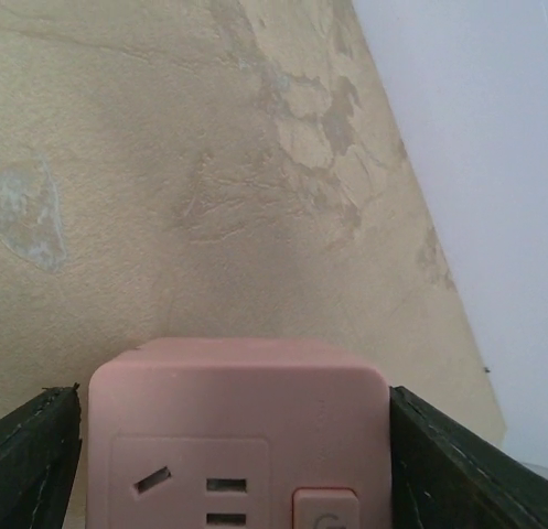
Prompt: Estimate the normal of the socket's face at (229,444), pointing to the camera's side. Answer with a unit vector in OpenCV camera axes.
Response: x=0.13, y=-0.10, z=-0.99

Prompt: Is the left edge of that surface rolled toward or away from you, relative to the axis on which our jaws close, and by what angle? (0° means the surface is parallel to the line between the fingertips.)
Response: toward by 1°

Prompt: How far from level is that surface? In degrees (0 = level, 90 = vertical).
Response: 41°

